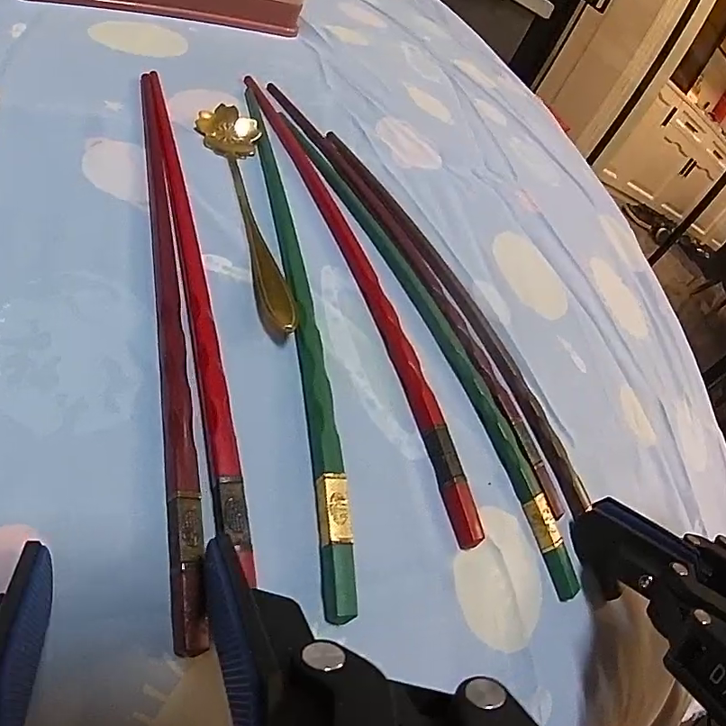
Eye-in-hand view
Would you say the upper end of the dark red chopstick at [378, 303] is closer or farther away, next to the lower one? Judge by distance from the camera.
farther away
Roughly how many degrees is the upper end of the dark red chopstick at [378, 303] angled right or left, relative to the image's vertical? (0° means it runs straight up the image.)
26° left
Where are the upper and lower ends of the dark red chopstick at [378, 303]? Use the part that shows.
[246, 77] and [473, 546]
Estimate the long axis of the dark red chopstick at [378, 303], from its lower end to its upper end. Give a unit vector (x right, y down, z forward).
[-0.35, -0.85, 0.40]
